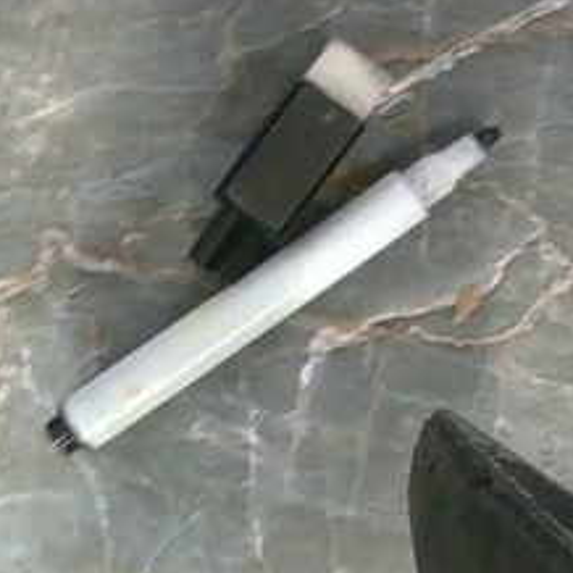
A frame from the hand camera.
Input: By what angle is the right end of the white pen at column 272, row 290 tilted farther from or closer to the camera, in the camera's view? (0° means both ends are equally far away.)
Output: 8° closer to the camera.
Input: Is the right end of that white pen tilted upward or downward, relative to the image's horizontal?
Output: Upward.
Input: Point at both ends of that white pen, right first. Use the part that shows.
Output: column 500, row 135 and column 53, row 440
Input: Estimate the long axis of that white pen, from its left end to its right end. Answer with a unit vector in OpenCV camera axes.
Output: x=0.82, y=-0.56, z=-0.12
